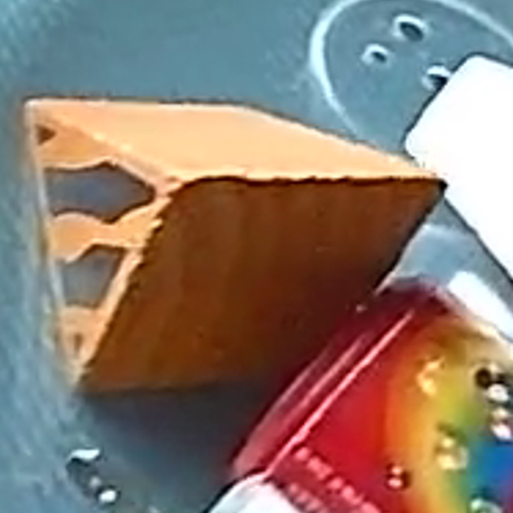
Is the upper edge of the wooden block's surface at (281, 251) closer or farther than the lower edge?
closer

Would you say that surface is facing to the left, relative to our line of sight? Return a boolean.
false

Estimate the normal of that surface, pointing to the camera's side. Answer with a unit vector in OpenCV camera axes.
[0.20, 0.81, -0.56]

